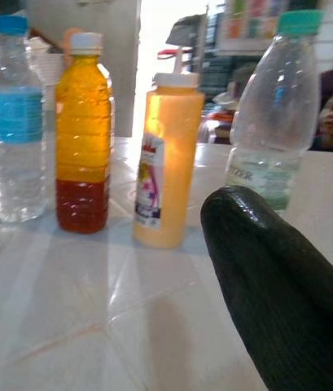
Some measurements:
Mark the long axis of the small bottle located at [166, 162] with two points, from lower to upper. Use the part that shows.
[153, 246] and [181, 73]

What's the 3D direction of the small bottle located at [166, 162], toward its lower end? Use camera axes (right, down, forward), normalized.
(-0.15, 0.94, 0.32)

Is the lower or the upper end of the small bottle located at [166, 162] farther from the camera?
The lower end.

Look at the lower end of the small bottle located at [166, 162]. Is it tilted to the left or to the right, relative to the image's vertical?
To the left.

